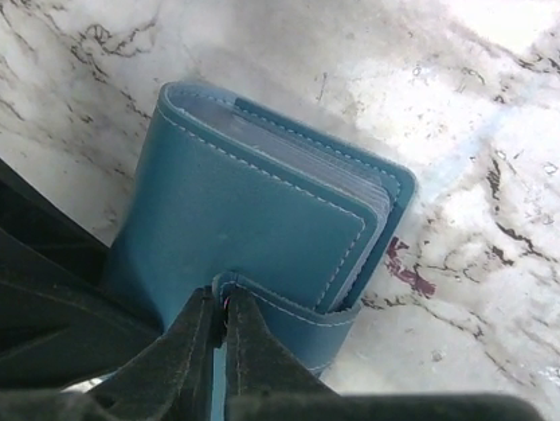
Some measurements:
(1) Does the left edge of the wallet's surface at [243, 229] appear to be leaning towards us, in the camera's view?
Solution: No.
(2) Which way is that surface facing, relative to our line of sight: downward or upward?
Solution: Down.
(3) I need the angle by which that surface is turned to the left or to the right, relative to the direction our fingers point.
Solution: Left by 24°.
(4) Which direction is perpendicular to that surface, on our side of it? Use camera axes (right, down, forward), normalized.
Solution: (-0.32, 0.30, -0.90)
